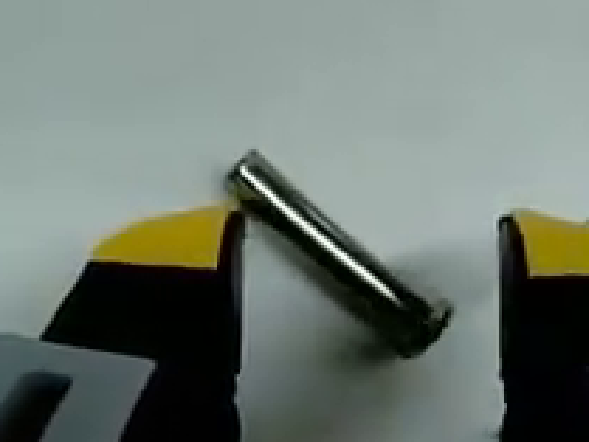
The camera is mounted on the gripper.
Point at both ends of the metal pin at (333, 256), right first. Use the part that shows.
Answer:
(433, 344) and (239, 161)
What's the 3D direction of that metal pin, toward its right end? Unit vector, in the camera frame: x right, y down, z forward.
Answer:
(0.69, 0.72, -0.04)
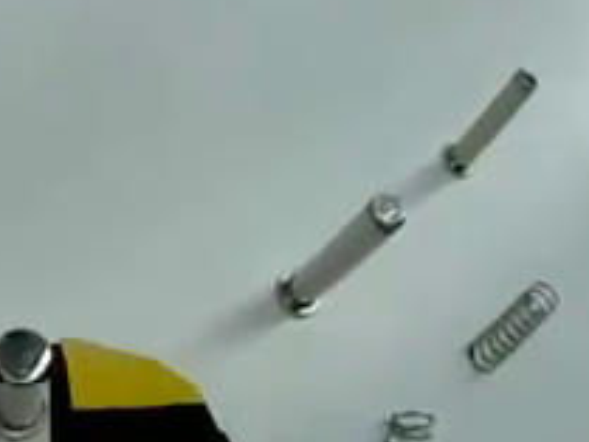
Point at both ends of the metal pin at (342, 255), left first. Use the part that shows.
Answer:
(281, 307) and (399, 199)
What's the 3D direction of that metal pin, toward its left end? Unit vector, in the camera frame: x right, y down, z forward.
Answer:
(-0.43, 0.47, 0.77)
